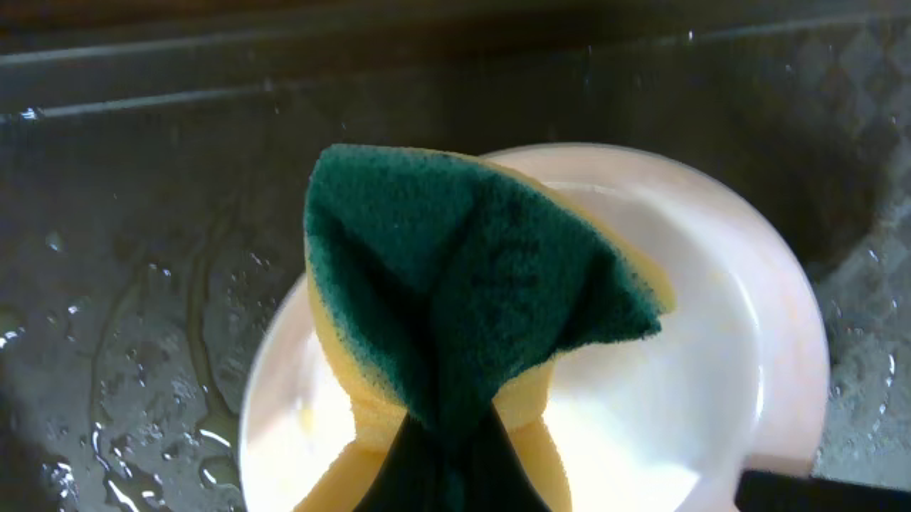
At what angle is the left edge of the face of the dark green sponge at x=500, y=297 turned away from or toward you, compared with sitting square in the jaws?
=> 0°
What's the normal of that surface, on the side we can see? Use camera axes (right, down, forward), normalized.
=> [0.01, 0.01, -1.00]
